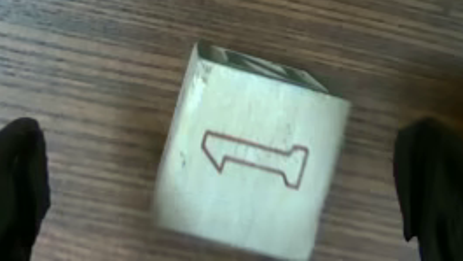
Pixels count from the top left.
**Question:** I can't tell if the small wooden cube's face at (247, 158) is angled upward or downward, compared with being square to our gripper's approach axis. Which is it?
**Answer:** Up.

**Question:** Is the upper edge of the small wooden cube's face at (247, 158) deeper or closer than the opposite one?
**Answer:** Closer.

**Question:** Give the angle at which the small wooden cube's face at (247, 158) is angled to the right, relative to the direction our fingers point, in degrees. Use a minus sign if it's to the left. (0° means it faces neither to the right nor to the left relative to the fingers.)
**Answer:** 2

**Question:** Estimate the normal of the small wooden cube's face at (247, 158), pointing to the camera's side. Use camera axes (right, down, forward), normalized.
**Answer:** (0.04, 0.26, -0.96)

